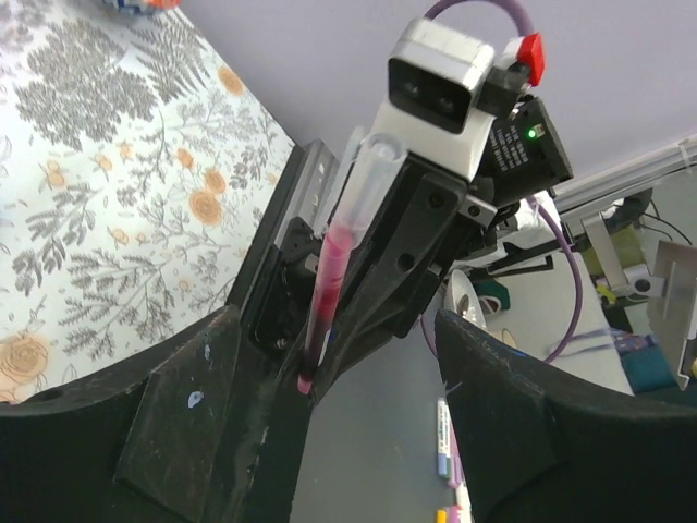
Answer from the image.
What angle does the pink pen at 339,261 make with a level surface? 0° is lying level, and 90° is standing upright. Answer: 49 deg
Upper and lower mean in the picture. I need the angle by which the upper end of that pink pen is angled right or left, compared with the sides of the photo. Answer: right by 17 deg
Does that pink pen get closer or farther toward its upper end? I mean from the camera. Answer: closer
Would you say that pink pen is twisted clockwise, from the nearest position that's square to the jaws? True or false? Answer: true
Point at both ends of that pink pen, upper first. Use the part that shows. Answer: 379,131 and 299,391
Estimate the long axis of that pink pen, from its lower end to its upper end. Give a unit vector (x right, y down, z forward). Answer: x=0.21, y=-0.63, z=-0.75
